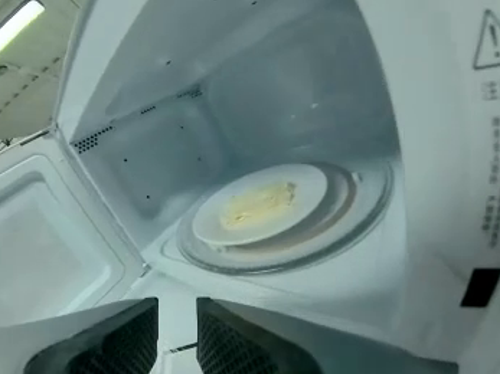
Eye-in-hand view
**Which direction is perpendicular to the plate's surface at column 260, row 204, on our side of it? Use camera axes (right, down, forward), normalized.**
x=-0.38, y=-0.82, z=-0.43

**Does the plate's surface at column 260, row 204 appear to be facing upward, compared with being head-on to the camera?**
Yes.

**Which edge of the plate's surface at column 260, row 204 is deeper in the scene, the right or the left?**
The left edge.

